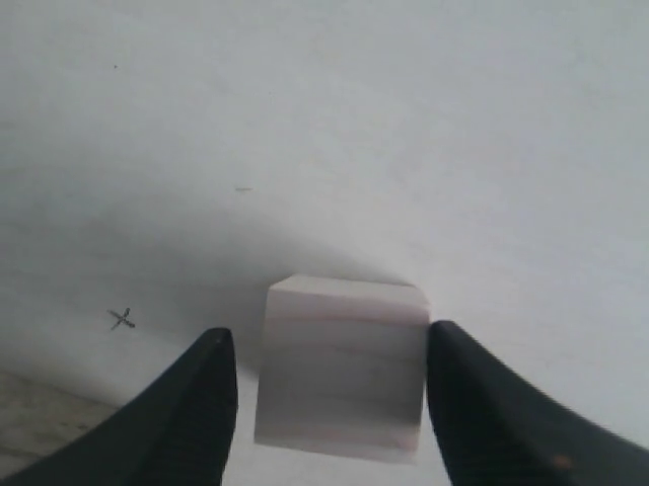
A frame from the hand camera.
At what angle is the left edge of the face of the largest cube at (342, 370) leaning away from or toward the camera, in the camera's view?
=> Away by 5°
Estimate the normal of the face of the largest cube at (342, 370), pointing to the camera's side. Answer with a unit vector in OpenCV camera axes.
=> (-0.11, 0.00, -0.99)
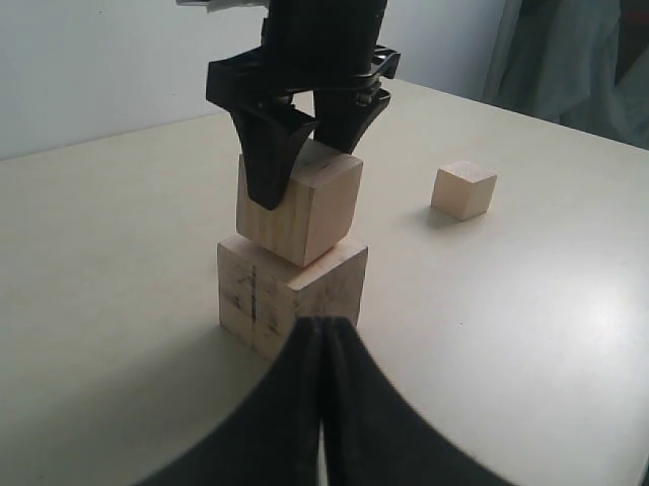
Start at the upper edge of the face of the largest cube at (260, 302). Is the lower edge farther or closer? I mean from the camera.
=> Farther
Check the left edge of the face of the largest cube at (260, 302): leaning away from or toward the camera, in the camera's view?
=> Away
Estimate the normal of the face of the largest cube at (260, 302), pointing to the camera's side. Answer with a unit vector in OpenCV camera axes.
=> (-0.64, 0.38, -0.67)
